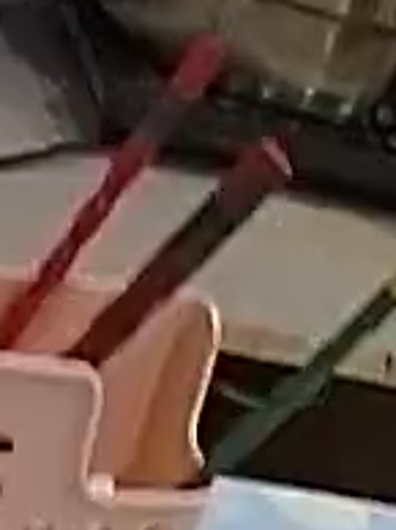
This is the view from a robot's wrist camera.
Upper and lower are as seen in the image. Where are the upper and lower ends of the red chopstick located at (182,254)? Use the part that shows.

(283,146) and (82,362)

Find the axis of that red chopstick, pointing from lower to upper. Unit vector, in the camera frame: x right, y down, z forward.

(0.67, -0.71, -0.22)

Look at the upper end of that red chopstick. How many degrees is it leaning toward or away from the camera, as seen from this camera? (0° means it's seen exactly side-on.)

Toward by 13 degrees

